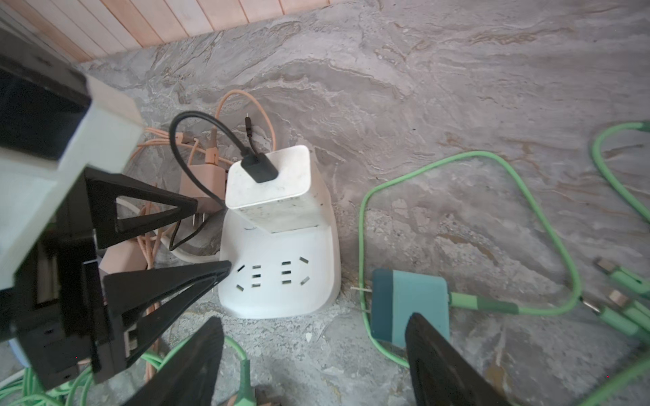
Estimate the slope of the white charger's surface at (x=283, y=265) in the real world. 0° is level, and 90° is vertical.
1°
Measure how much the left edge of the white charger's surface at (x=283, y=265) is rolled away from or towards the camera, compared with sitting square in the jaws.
away by 18°
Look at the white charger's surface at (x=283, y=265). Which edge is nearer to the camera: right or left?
right
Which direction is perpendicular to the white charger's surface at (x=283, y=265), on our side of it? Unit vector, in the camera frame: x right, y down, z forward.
[-0.23, -0.35, -0.91]
